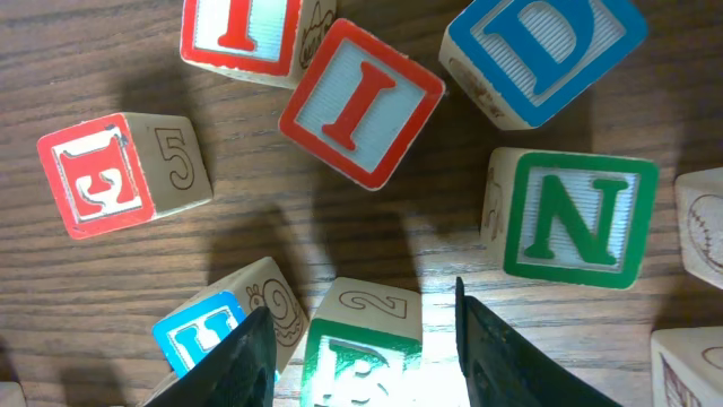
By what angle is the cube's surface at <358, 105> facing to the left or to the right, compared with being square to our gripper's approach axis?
9 degrees left.
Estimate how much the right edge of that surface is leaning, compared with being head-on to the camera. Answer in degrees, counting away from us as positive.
-9
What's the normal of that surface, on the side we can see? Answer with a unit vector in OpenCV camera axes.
(-0.16, 0.16, -0.97)
